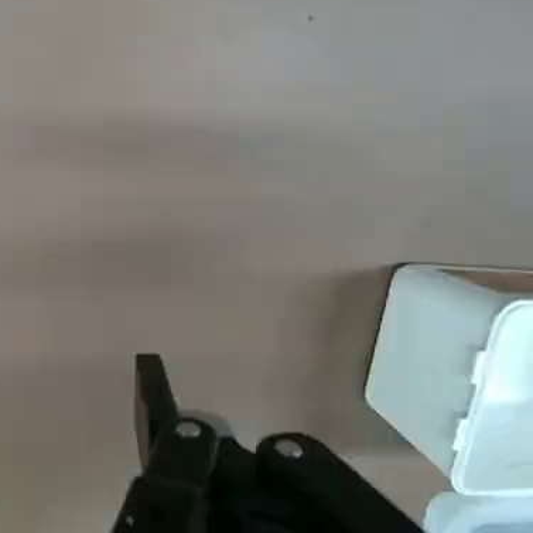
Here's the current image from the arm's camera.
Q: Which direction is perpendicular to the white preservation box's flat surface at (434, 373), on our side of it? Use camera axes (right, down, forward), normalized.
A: x=-0.89, y=-0.08, z=-0.45
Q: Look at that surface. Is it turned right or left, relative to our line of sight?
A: left
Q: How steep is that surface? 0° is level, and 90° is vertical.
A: 85 deg
